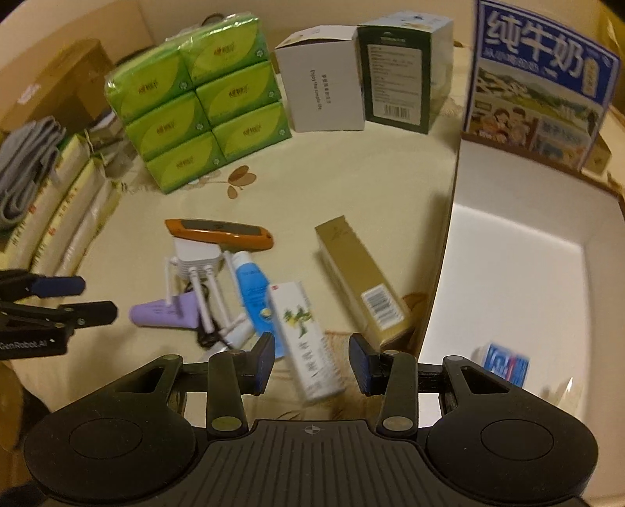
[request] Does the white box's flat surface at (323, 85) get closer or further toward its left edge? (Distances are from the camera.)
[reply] Further
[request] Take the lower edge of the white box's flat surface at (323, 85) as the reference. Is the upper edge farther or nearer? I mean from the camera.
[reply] Nearer
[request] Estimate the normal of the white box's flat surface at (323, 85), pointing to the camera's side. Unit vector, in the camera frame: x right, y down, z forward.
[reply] x=-0.17, y=0.81, z=-0.56
